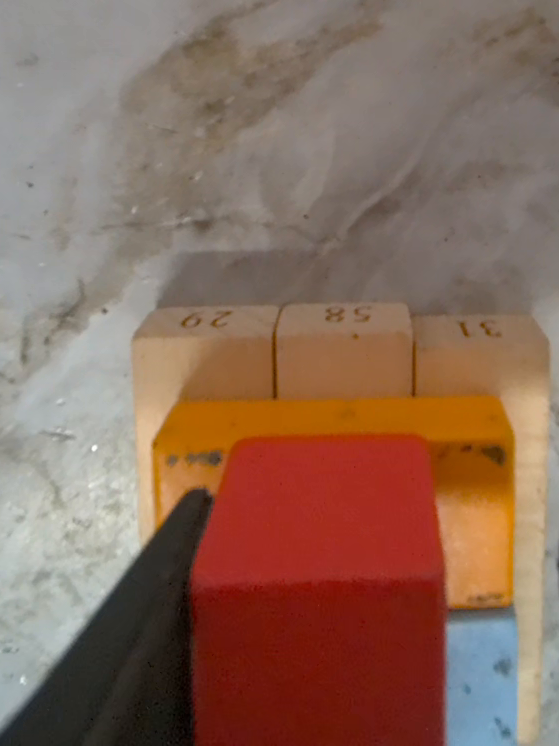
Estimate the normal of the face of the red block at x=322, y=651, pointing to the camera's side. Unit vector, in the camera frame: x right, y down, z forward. (-0.07, 0.32, -0.94)
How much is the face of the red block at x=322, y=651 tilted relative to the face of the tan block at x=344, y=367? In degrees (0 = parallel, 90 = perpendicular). 3 degrees.
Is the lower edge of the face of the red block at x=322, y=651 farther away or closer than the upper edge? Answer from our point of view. Farther away.
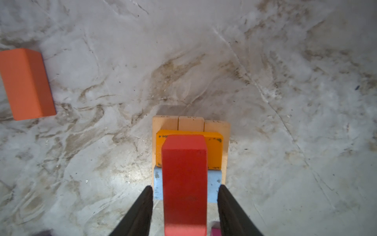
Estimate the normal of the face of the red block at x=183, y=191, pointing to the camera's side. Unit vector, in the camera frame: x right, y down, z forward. (0.02, 0.14, -0.99)
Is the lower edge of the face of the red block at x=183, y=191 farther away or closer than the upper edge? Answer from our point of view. Farther away.
